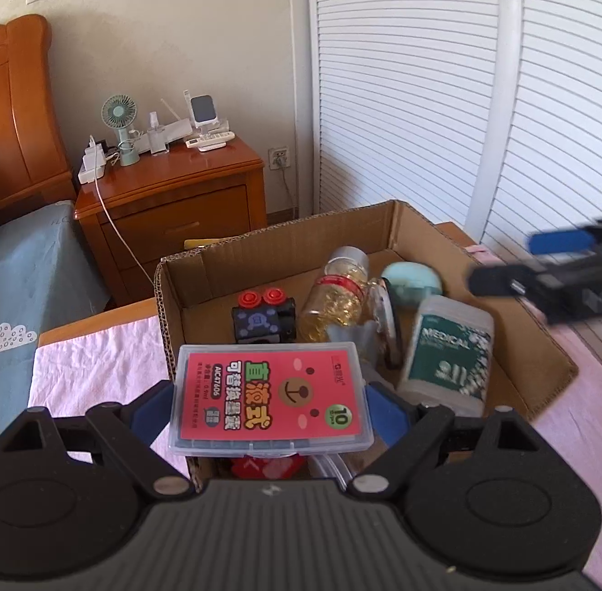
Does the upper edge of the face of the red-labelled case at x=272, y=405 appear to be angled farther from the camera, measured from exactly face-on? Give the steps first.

Normal (right, down, forward): x=0.07, y=-0.65, z=-0.76
Result: yes

